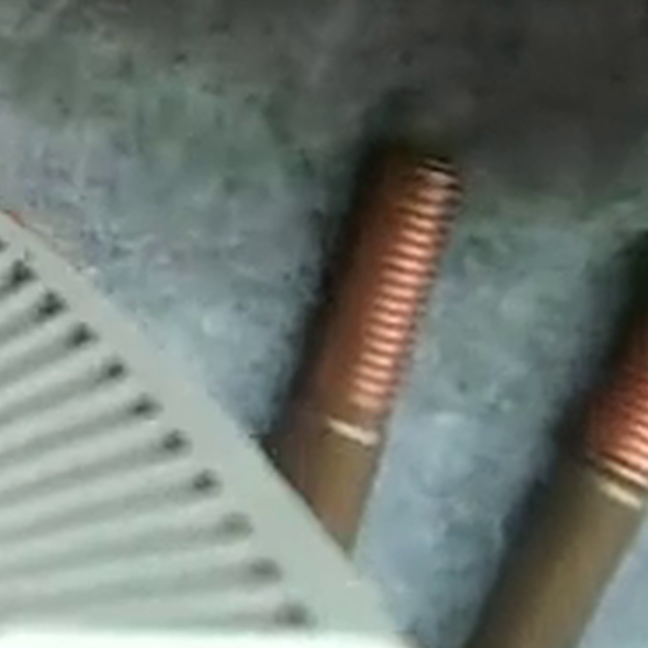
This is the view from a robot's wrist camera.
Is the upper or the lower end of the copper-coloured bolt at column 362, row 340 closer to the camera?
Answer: Upper.
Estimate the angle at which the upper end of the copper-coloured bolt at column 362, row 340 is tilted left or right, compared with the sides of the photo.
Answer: Right by 18 degrees.
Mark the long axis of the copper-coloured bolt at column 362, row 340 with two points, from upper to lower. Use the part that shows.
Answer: column 420, row 155 and column 302, row 528
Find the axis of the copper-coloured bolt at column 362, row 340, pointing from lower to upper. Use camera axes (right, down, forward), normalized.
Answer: (0.31, -0.94, -0.17)
